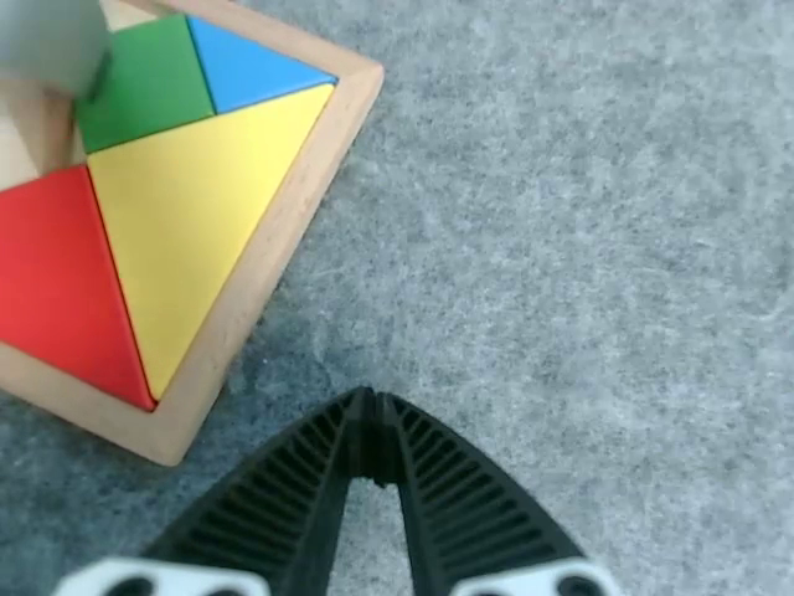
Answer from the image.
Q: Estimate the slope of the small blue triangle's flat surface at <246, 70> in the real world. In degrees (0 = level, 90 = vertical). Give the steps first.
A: Normal (right, down, forward): [0.03, -0.27, -0.96]
Up: [0.01, -0.25, -0.97]
Result: 1°
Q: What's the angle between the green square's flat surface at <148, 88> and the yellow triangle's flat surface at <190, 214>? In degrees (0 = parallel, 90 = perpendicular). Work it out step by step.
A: Normal (right, down, forward): [0.02, -0.25, -0.97]
Other normal: [0.04, -0.23, -0.97]
Result: 2°
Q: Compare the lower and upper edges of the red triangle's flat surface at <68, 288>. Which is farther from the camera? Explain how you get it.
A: Normal (right, down, forward): [0.01, -0.24, -0.97]
Result: upper
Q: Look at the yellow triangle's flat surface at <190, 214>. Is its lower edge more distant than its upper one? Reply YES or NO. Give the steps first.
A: Normal (right, down, forward): [0.04, -0.23, -0.97]
Result: NO
